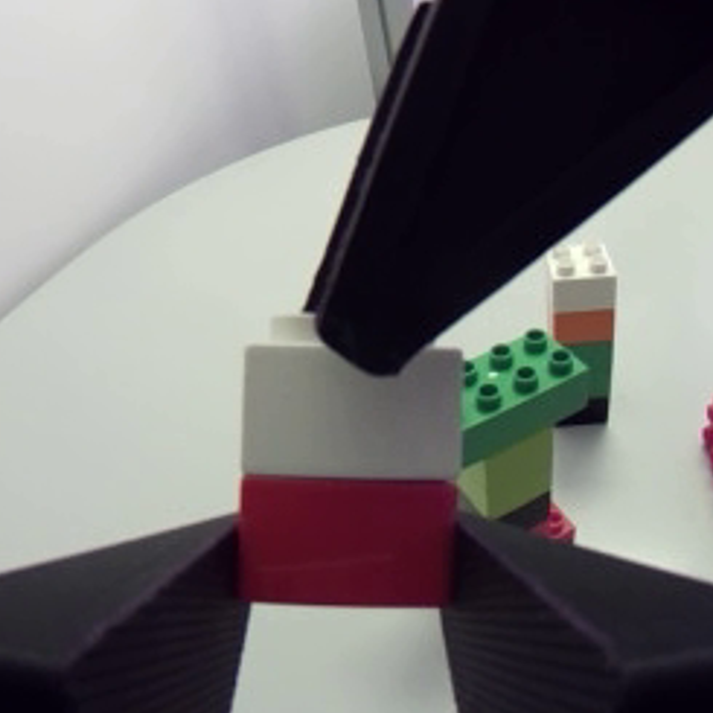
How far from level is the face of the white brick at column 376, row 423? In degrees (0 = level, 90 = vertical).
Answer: 45 degrees.
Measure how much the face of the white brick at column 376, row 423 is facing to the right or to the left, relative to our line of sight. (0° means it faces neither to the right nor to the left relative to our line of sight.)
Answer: 7 degrees to the right.
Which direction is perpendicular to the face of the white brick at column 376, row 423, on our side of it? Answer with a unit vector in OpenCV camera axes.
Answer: (0.09, -0.18, -0.98)
